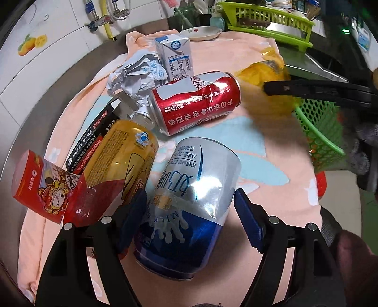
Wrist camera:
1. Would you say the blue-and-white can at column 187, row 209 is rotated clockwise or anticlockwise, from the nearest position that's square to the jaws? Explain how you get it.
Ends: upper column 211, row 139; lower column 161, row 275
Axis, lower to upper (right, down, forward): (0.34, -0.84, 0.42)
Fingers: (0.00, -0.27, 0.96)
Result: Clockwise
